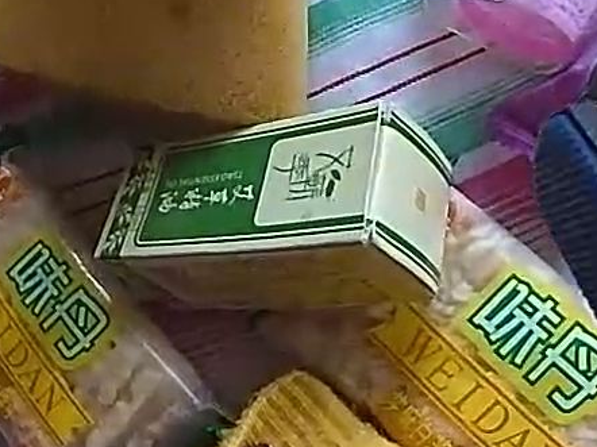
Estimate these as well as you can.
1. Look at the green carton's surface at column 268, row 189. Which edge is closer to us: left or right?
Right
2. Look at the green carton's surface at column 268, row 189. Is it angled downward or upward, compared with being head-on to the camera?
Up
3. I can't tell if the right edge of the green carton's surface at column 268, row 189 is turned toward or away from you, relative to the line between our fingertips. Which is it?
Toward
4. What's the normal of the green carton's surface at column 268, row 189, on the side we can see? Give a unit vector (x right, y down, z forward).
(-0.55, -0.40, -0.73)
